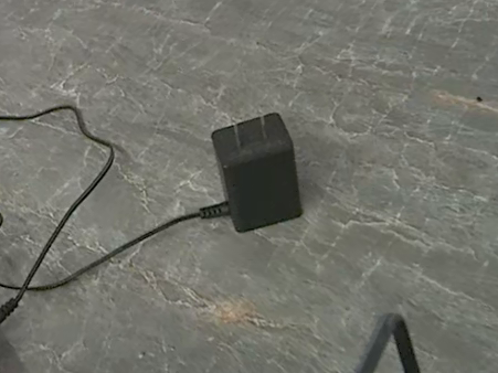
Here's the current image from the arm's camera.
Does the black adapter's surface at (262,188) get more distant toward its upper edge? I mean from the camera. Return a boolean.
False
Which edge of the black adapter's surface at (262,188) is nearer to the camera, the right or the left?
Left.
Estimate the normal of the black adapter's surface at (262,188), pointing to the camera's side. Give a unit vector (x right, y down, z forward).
[0.26, 0.67, -0.69]
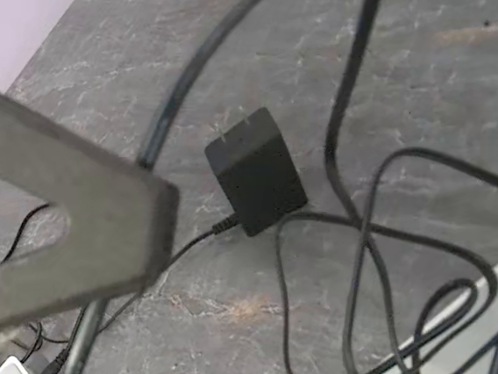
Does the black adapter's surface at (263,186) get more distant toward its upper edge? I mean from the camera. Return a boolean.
False
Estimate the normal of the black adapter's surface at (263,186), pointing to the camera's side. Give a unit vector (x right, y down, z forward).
[0.32, 0.56, -0.77]
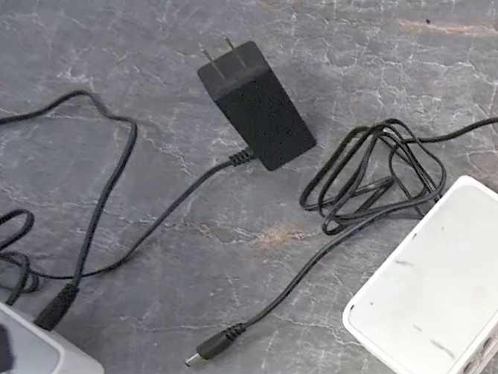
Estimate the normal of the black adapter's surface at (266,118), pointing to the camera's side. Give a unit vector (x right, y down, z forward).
[0.27, 0.56, -0.78]
